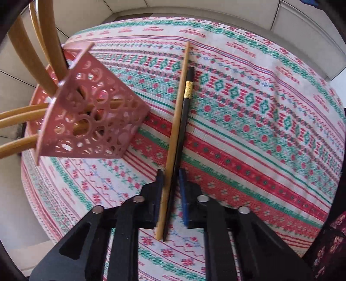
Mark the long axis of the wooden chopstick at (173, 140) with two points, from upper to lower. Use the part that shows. (188, 41) and (159, 240)
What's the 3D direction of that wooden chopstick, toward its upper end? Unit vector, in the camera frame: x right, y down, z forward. [0.14, -0.98, 0.12]
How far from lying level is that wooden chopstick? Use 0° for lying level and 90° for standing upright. 1 deg.
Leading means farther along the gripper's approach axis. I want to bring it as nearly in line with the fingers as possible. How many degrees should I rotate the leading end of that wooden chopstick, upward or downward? Turn it downward by 68 deg.
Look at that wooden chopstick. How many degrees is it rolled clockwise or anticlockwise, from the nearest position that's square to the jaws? Clockwise by 8 deg.
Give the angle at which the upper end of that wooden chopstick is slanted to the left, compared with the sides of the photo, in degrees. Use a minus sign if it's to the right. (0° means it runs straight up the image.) -8
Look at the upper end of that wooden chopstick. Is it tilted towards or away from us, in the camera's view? Away from us.
